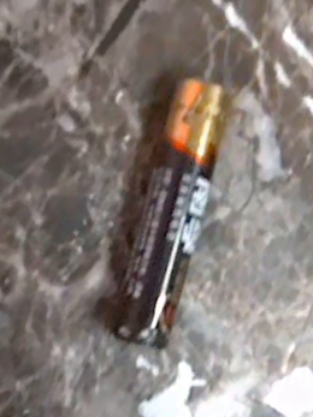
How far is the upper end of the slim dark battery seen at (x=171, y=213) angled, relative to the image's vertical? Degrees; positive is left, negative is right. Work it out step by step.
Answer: Ends: upper (x=205, y=81); lower (x=138, y=343)
Result: -14
